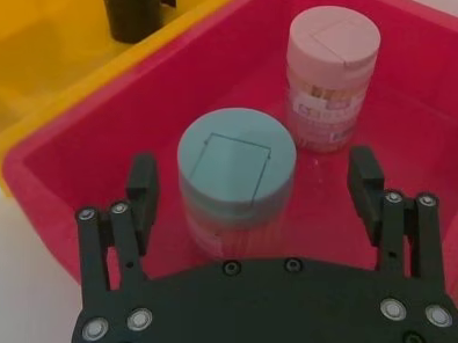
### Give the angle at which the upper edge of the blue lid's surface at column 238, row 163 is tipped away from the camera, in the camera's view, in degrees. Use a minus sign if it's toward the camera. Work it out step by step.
Normal (right, down, forward): [-0.02, -0.52, -0.85]
Result: 33

